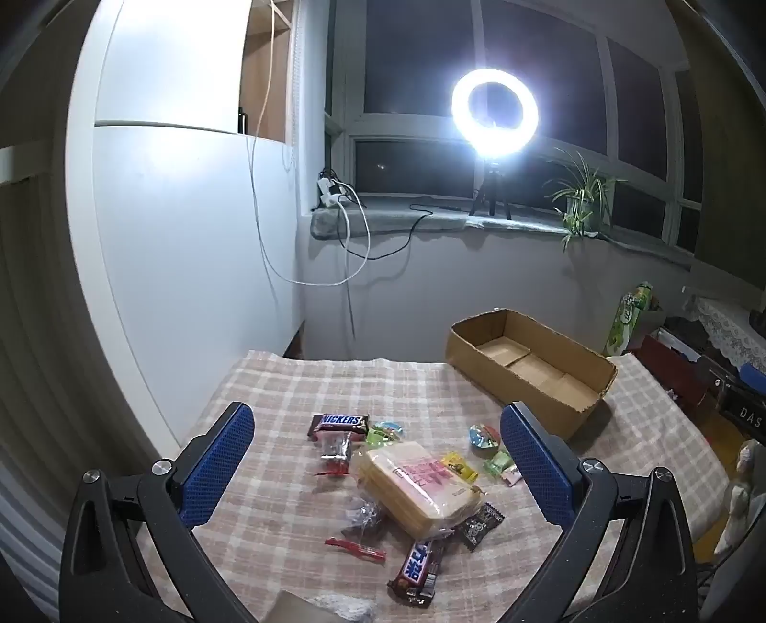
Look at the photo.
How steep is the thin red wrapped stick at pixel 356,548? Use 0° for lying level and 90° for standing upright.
4 deg

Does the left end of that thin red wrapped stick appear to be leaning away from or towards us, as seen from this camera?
away from us

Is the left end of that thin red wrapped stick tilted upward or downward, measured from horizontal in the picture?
upward

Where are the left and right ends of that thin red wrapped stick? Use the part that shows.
326,538 and 386,557

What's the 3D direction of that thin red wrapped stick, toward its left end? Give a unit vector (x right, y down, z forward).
(-0.95, -0.09, 0.31)

